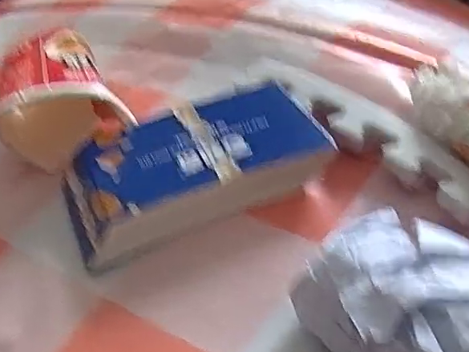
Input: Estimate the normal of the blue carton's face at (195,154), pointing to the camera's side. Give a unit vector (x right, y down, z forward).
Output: (-0.10, -0.73, -0.68)
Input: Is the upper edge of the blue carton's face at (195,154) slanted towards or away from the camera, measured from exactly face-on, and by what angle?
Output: 50° away from the camera
